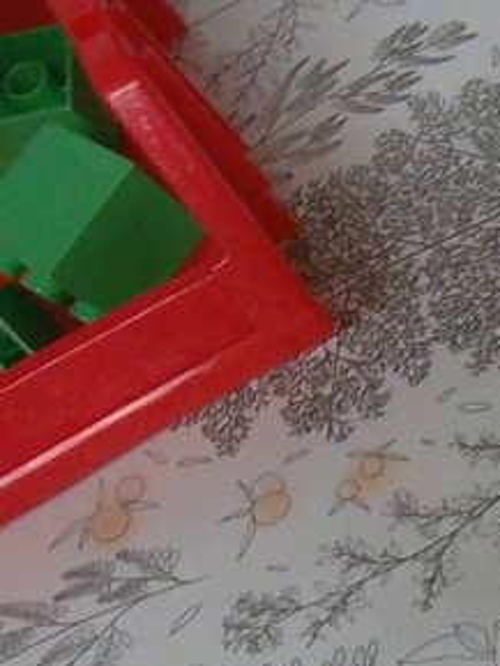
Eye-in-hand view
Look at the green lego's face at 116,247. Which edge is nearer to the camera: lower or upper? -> upper
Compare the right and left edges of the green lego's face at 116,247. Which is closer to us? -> left
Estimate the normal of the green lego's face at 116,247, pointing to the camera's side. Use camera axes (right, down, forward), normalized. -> [0.63, 0.35, -0.69]
